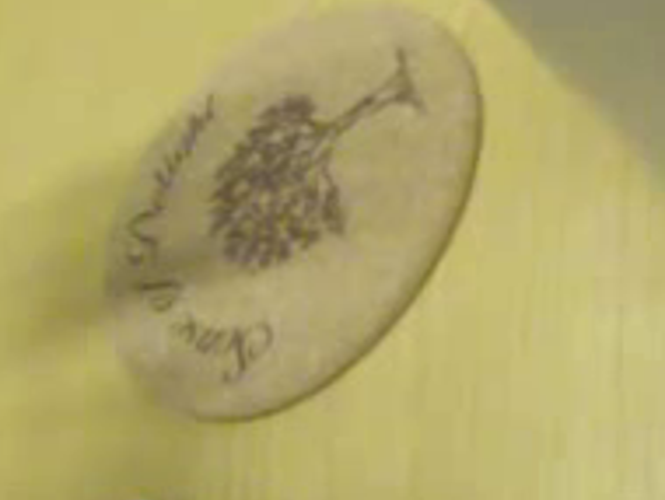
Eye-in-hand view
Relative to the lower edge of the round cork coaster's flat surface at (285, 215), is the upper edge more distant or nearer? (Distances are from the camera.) More distant.
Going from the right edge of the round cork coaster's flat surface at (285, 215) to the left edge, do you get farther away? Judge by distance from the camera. Yep.
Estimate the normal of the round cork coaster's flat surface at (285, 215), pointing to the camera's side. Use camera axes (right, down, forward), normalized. (-0.62, -0.37, -0.70)
